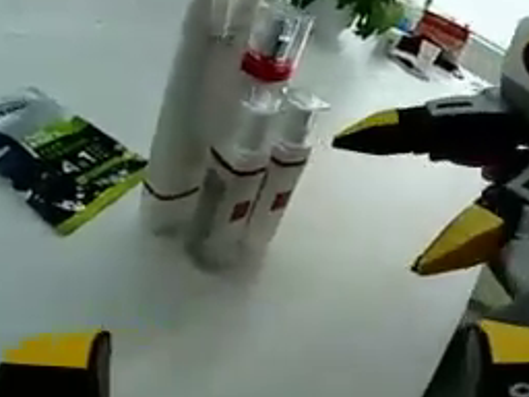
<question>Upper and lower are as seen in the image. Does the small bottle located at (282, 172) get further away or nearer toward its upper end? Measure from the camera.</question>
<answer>nearer</answer>
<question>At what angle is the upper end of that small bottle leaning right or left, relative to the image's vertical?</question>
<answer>19 deg right</answer>
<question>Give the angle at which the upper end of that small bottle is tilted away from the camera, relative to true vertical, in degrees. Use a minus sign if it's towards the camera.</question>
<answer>4</answer>
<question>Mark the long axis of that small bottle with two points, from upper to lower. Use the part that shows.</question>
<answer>(310, 93) and (255, 251)</answer>
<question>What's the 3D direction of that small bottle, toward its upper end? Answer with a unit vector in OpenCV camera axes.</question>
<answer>[0.28, -0.83, -0.48]</answer>
